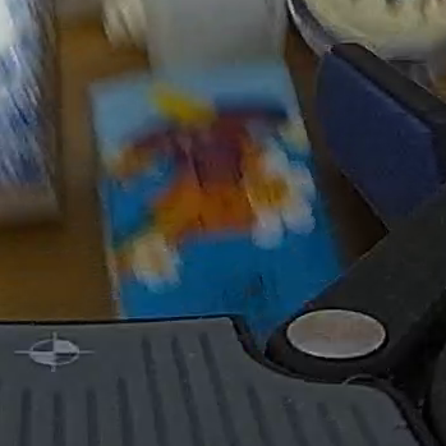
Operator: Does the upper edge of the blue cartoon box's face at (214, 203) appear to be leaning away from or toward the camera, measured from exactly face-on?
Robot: away
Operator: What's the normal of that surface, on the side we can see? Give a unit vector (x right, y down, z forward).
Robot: [0.10, -0.34, -0.93]
